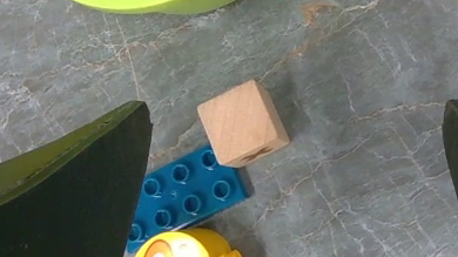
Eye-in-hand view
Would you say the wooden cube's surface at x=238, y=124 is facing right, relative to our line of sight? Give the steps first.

Normal (right, down, forward): [-0.29, -0.10, -0.95]
Result: No.

